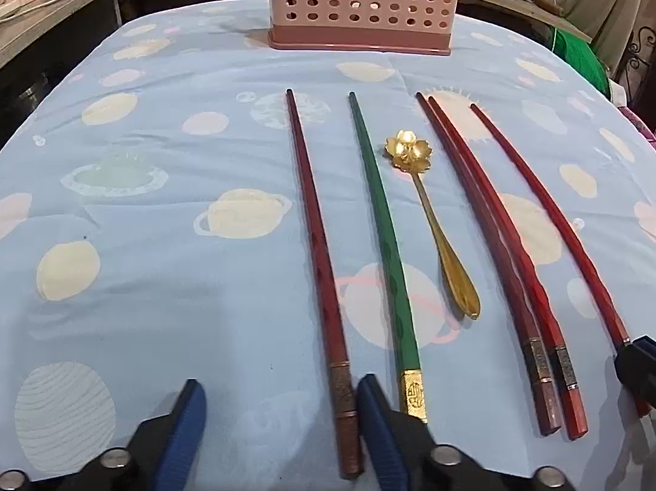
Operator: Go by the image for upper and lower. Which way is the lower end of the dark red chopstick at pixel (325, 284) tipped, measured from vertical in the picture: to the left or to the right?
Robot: Right
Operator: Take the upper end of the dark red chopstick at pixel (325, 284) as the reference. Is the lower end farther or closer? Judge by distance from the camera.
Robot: Closer
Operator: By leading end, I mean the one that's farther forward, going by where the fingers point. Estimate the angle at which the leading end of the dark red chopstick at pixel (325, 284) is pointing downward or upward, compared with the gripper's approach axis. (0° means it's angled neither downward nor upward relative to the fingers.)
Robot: 41 degrees up
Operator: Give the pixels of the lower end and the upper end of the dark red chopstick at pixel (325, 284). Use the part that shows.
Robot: (353, 479) and (288, 90)
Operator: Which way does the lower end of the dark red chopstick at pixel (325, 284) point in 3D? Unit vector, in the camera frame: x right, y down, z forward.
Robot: (0.15, 0.77, -0.62)
